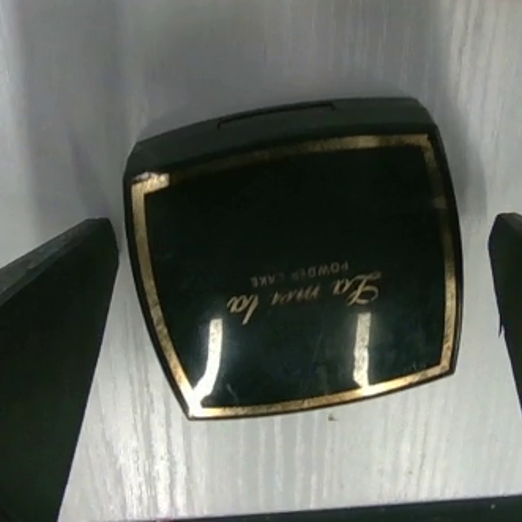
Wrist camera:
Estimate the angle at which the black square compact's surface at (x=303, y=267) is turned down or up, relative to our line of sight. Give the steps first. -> Normal (right, down, forward): x=0.04, y=0.50, z=-0.87
Result: Down by 31°
